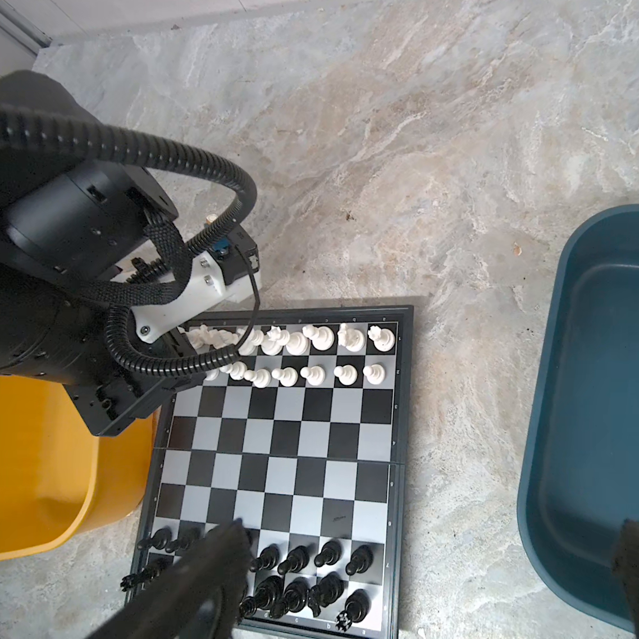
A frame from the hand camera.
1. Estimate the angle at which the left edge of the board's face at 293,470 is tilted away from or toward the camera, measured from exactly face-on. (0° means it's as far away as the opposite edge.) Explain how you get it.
Normal (right, down, forward): x=-0.48, y=-0.27, z=-0.84
Result: Away from the camera by 32 degrees
